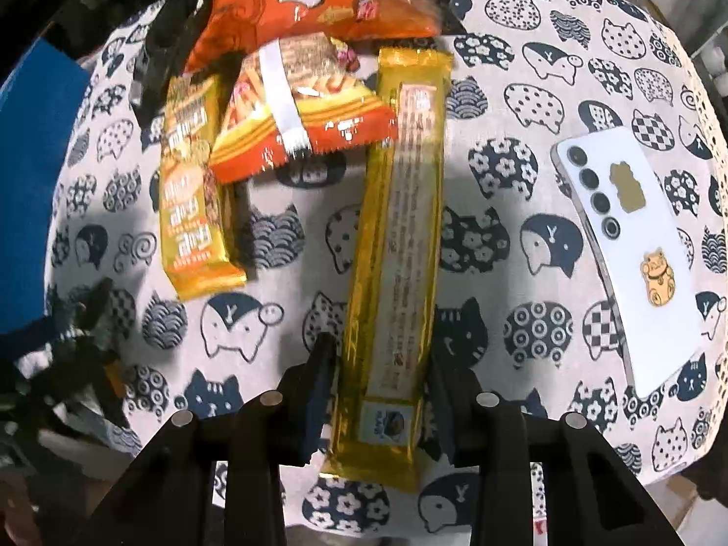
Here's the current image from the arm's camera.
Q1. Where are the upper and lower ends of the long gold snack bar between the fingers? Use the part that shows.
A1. (416, 47) and (370, 488)

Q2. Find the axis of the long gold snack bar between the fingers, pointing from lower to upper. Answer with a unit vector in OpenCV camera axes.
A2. [0.12, -0.99, 0.12]

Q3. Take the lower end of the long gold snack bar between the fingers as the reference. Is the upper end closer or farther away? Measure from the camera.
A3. Farther away

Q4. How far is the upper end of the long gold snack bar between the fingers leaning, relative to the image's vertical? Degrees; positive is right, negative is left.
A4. 6

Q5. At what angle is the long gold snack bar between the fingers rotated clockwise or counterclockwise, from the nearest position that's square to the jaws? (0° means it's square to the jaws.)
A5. 7° clockwise

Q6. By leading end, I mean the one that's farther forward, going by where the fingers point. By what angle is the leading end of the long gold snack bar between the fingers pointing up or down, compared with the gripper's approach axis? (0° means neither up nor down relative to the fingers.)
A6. 67° up

